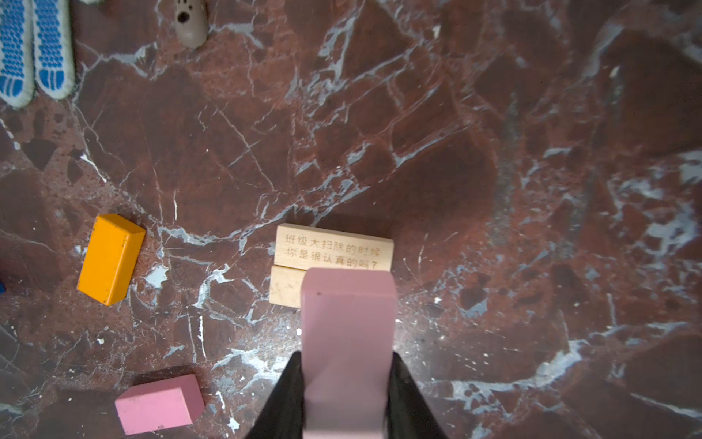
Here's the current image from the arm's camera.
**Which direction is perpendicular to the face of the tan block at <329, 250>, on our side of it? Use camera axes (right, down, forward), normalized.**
(-0.09, 0.09, -0.99)

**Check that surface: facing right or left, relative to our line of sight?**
Left

